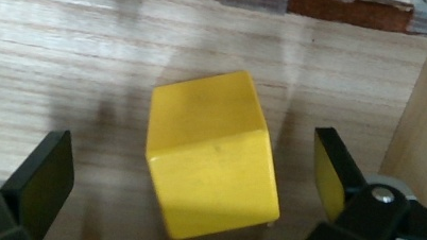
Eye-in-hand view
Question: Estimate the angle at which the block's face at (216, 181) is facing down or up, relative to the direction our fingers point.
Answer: down by 11°

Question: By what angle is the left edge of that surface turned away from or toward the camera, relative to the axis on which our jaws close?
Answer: toward by 4°

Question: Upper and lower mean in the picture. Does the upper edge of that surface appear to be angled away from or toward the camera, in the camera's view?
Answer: toward

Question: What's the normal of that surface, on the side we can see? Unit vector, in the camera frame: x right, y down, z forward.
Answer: [0.07, 0.58, -0.81]

